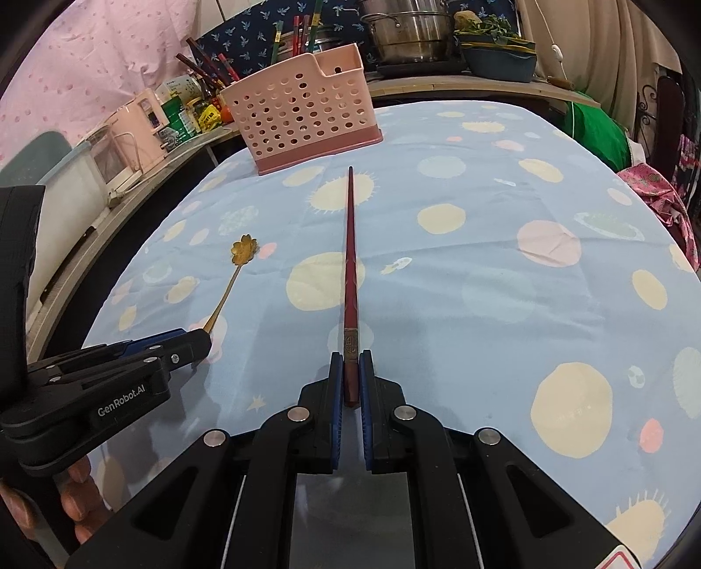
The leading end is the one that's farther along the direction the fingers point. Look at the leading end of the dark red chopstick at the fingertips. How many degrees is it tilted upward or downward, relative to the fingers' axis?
34° up
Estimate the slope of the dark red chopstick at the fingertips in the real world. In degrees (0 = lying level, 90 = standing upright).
1°
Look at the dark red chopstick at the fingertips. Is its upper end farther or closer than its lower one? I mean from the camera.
Farther
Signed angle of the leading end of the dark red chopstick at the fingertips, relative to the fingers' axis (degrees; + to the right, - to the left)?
0
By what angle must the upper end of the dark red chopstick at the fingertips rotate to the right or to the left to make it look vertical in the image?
0°
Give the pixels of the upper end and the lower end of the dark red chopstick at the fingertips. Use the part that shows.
350,166 and 351,407
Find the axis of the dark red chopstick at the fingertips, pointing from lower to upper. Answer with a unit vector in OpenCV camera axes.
x=0.00, y=-0.73, z=0.68
